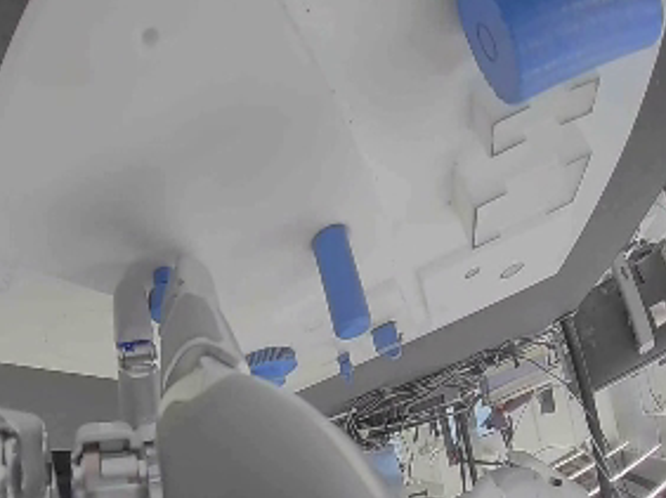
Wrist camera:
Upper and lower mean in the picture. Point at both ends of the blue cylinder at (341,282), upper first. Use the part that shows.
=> (326,227) and (355,336)
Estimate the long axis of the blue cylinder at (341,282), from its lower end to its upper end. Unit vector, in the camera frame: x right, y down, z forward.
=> x=-0.28, y=-0.80, z=0.54
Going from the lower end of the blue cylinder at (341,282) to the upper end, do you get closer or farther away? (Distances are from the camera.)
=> Farther away
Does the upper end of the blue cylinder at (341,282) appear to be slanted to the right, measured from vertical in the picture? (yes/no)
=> No
